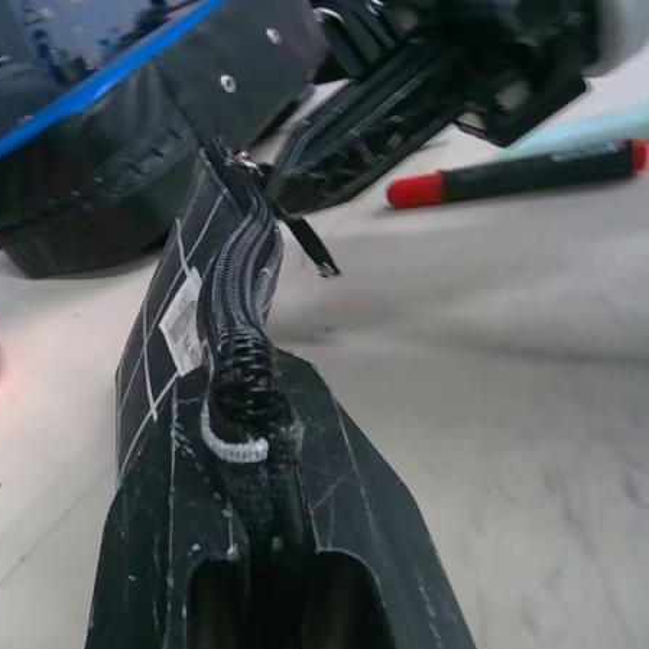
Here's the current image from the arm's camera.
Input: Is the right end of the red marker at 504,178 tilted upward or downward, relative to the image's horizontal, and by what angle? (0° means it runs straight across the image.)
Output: 9° up
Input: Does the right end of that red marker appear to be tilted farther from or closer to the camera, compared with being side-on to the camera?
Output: closer
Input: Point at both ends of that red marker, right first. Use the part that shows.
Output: 648,155 and 386,196
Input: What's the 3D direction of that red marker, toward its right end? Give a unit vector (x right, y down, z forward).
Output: [0.89, -0.01, -0.45]
